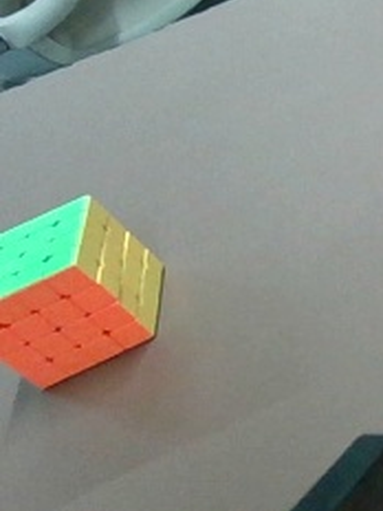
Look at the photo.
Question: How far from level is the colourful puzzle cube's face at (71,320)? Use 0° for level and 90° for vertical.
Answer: 90 deg

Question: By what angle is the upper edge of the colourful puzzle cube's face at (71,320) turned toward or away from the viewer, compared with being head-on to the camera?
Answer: 42 deg toward

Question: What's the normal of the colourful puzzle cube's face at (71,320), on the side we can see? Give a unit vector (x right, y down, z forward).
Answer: [-0.01, 0.62, -0.79]

